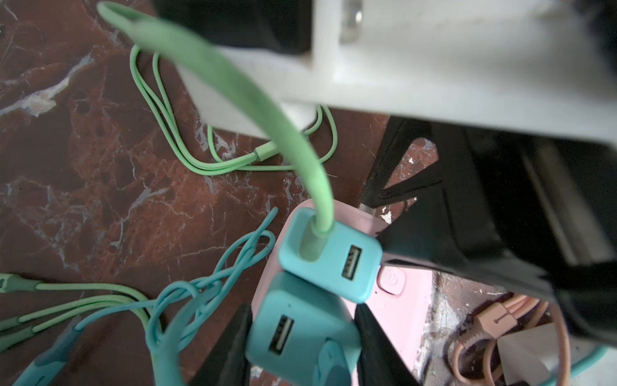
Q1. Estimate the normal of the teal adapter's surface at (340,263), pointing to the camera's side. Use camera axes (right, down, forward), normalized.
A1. [0.02, -0.27, -0.96]

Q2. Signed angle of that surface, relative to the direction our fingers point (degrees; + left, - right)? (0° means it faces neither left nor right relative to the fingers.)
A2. 0

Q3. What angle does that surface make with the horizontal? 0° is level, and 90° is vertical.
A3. 4°

